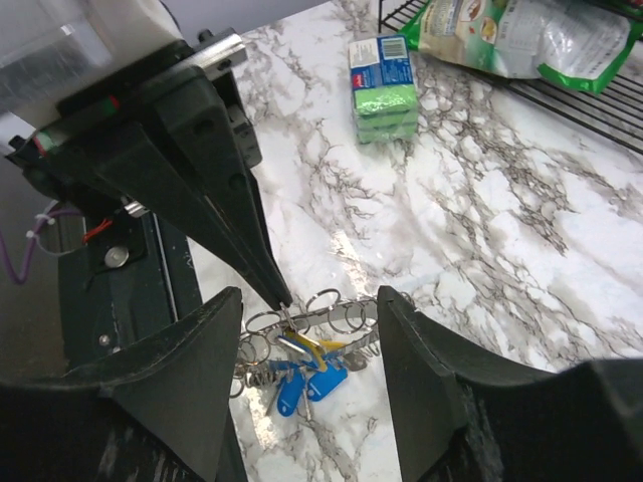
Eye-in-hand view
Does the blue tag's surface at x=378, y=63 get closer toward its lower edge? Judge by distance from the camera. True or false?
True.

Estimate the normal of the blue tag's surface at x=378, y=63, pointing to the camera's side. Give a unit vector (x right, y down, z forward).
(-0.15, -0.45, -0.88)

